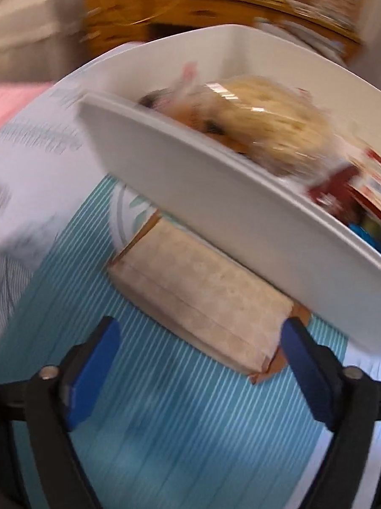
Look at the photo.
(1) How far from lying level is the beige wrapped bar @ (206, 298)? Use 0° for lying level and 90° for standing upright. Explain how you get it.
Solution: Ends: left (127, 239); right (287, 354)
Axis, right to left (right, down, forward): (-0.80, -0.56, 0.20)
Up: (0.07, -0.43, -0.90)
Result: 0 deg
